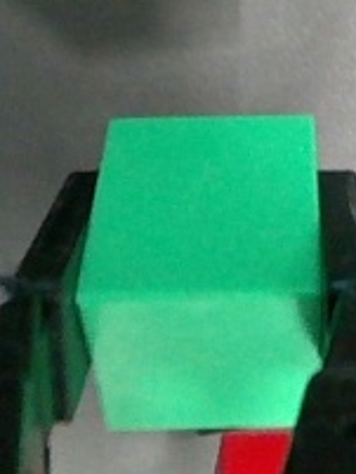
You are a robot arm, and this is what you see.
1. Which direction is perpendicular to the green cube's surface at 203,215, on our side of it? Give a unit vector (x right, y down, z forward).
(-0.04, -0.66, -0.75)
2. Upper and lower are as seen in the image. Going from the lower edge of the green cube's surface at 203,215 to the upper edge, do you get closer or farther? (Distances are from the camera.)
Farther.
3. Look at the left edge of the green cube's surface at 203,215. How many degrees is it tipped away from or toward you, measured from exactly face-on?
2° away.
